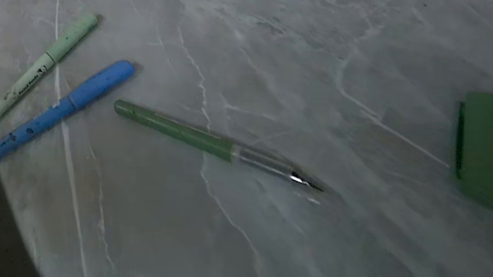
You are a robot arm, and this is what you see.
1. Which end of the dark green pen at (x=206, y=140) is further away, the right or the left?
The left end.
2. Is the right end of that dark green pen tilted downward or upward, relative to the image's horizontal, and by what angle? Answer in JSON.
{"direction": "down", "degrees": 21}
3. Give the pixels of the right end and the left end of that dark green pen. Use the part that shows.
(x=324, y=186) and (x=114, y=104)
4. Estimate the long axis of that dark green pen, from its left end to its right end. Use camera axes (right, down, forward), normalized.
x=0.95, y=0.23, z=-0.20
